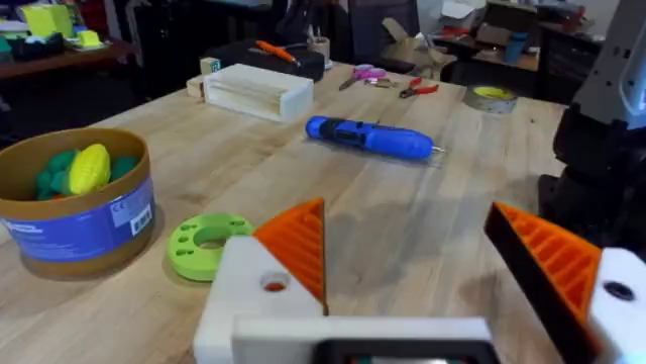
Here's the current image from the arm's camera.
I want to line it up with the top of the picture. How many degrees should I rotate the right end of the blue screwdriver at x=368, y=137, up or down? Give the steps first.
Ends: right x=433, y=149; left x=306, y=124
Result: Turn it 11° up
